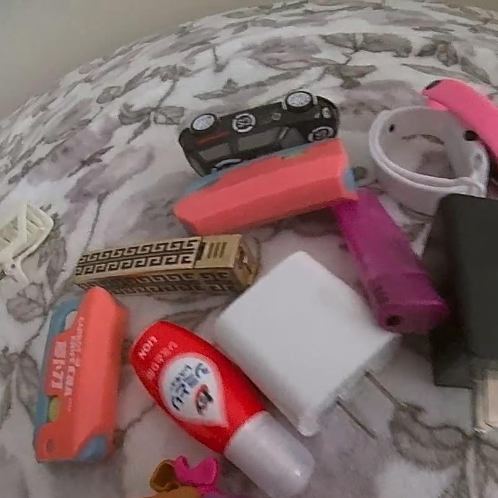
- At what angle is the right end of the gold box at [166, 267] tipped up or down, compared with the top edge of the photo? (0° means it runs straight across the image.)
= Up by 3 degrees
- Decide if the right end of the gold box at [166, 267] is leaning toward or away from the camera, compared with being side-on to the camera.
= Toward
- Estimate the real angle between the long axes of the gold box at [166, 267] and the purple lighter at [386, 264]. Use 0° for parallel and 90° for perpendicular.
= 70 degrees
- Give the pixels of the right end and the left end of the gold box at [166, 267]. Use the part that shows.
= [259, 267] and [73, 275]
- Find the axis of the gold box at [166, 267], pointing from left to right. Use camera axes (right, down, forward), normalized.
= x=0.94, y=0.02, z=-0.34
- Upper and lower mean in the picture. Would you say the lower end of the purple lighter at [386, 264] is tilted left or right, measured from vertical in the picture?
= Right
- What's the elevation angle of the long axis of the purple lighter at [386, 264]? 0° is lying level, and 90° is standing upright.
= 20 degrees
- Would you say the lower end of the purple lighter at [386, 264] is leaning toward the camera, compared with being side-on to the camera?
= Yes
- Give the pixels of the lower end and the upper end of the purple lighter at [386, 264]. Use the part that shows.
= [422, 335] and [347, 195]
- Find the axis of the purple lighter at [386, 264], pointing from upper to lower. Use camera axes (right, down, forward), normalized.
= x=0.04, y=0.51, z=-0.86
